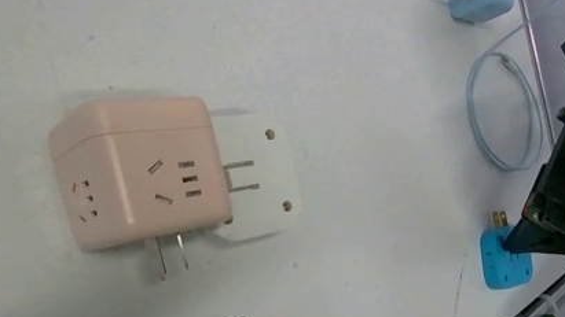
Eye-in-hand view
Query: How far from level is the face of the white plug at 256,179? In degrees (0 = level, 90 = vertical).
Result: 8 deg
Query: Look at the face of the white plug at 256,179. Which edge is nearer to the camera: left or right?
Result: the left edge
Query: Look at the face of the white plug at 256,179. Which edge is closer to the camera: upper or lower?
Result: the lower edge
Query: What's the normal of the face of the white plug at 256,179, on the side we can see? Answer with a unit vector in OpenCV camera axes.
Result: [0.49, -0.20, -0.85]
